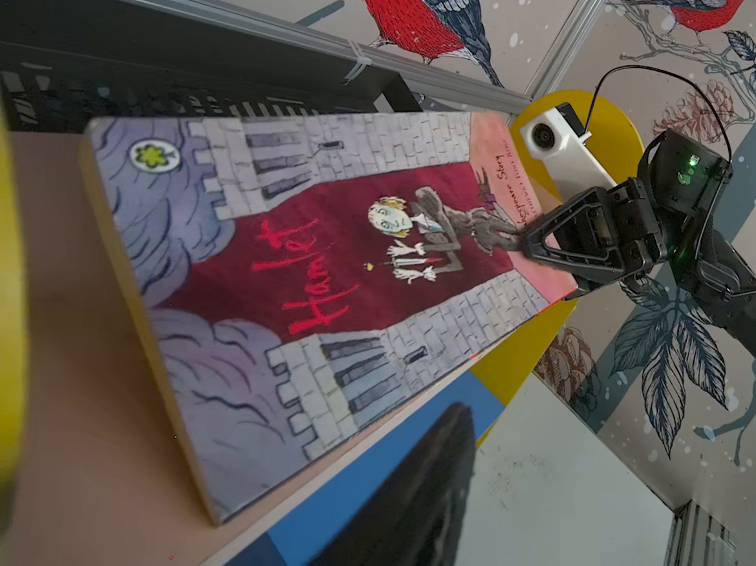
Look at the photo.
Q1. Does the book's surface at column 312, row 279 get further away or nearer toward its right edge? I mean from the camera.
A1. Further away.

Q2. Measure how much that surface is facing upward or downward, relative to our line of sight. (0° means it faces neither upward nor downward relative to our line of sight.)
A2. 20 degrees up.

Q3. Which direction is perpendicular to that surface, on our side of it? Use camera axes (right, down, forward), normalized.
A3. (0.39, -0.32, -0.86)

